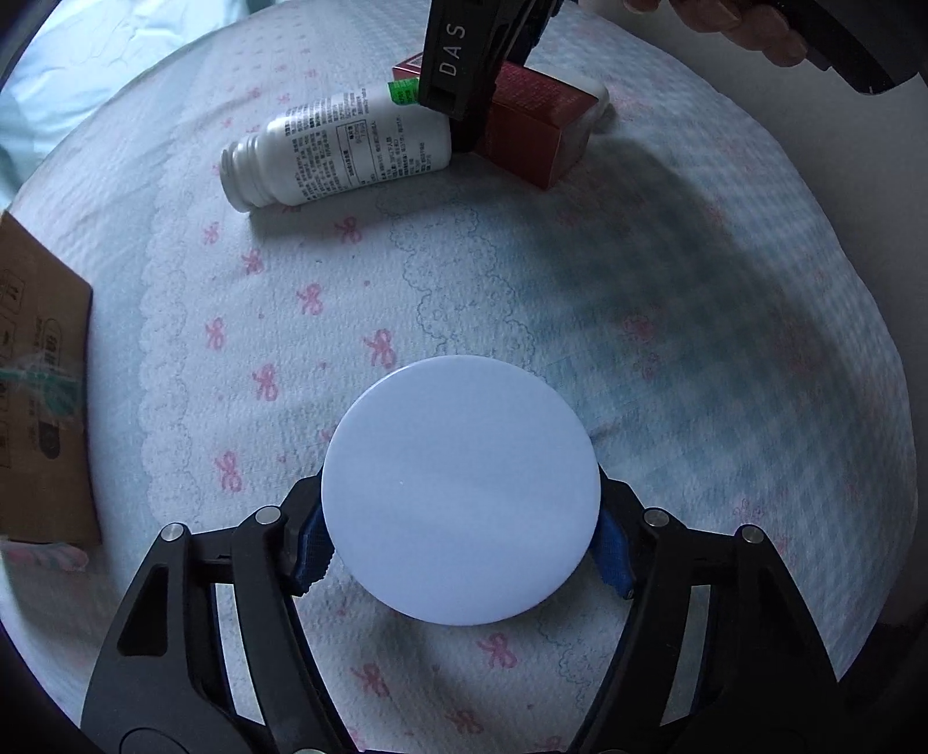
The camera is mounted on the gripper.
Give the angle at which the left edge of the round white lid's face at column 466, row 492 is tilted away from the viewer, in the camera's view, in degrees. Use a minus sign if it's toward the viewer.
-4

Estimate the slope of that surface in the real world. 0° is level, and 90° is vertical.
1 deg.

